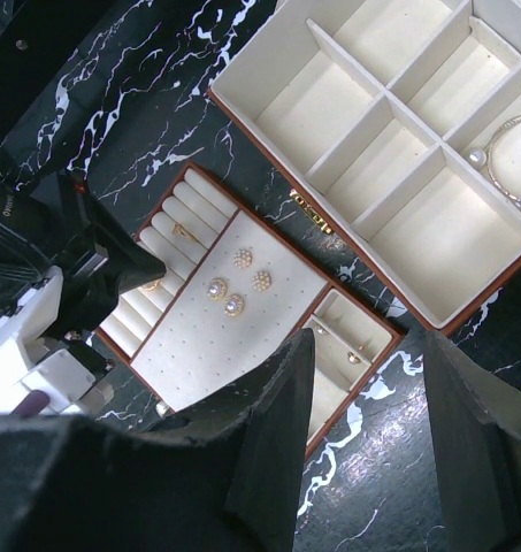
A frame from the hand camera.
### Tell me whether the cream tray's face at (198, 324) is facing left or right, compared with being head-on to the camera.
left

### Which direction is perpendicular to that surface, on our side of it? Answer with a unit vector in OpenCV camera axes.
(-0.47, -0.10, -0.88)

